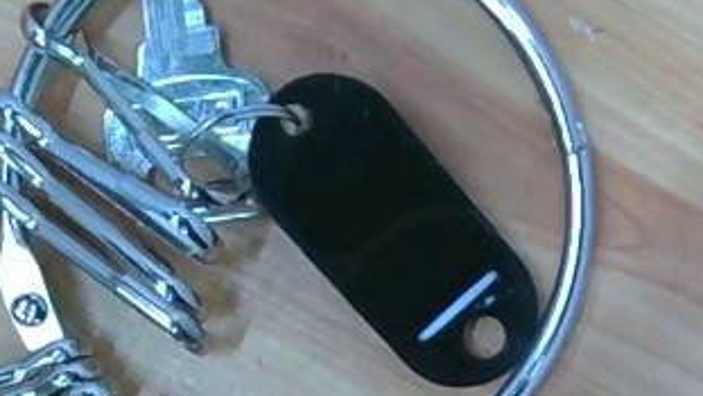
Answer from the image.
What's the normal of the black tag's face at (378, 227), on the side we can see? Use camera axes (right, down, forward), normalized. [-0.04, -0.01, -1.00]
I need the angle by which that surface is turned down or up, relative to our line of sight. Down by 1°.
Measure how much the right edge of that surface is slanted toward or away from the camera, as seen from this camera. Toward the camera by 1°.
